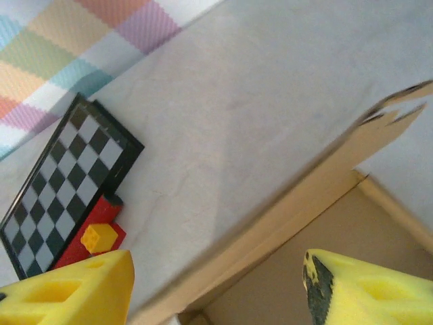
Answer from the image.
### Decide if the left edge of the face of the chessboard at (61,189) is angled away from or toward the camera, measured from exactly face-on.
away

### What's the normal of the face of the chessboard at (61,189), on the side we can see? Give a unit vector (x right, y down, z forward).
(-0.43, -0.15, -0.89)

